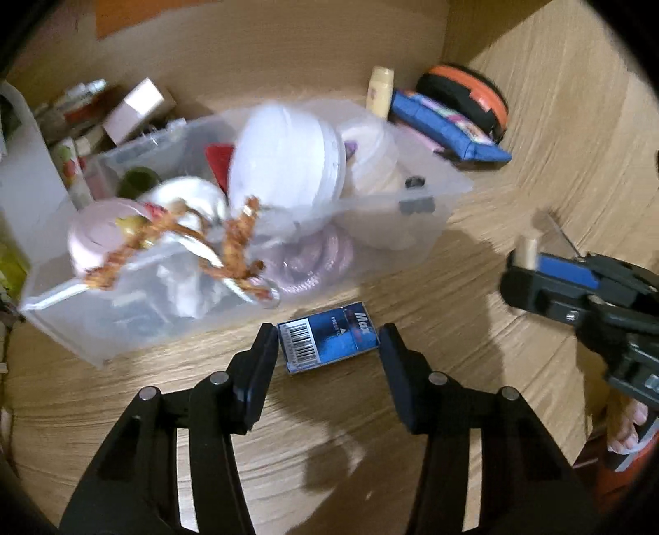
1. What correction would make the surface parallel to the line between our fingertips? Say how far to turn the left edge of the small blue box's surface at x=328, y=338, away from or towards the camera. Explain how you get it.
Normal (right, down, forward): x=0.05, y=-0.55, z=-0.83
Line between the fingertips: x=1.00, y=0.01, z=0.01
Result: Turn it away from the camera by 2 deg.
